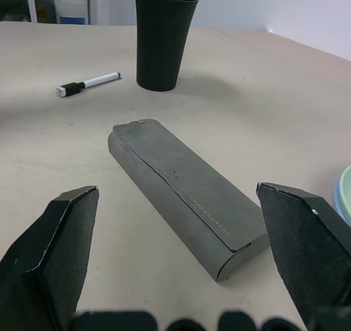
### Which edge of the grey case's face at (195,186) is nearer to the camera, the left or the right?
Left.

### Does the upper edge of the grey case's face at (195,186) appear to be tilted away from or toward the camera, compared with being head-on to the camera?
Away.

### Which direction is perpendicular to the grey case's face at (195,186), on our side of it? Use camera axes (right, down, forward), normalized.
[0.18, -0.81, -0.56]

